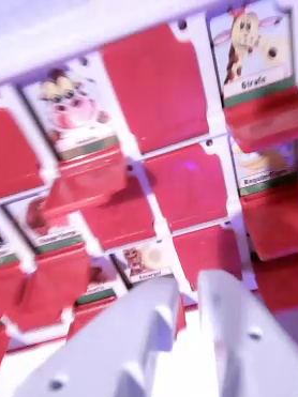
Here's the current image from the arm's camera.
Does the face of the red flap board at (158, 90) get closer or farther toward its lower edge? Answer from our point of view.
farther
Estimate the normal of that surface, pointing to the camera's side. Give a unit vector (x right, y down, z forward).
[0.07, 0.55, -0.83]
